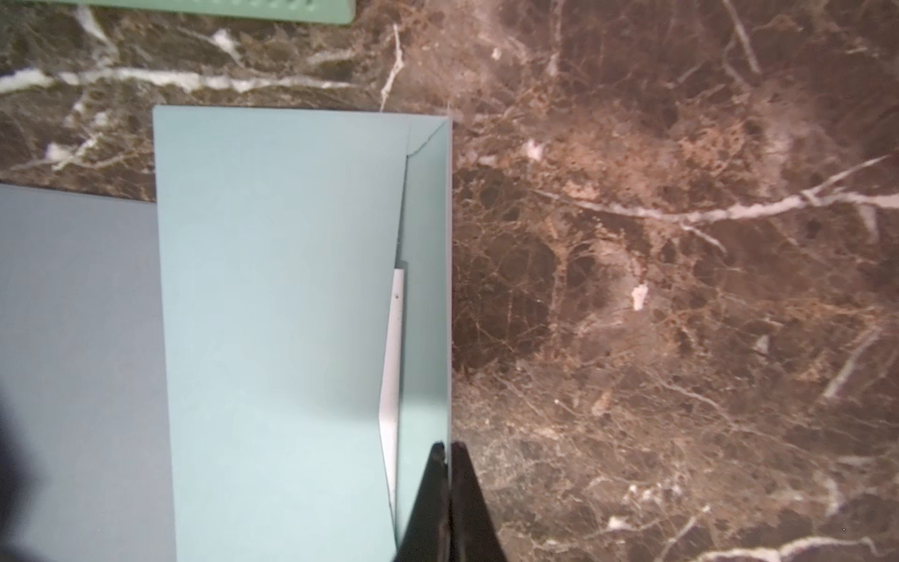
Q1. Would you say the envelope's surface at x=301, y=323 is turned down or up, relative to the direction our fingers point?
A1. Up

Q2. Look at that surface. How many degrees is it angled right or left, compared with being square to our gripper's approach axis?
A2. Right by 6 degrees

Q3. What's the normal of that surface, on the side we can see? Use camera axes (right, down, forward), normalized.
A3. [0.10, 0.06, -0.99]

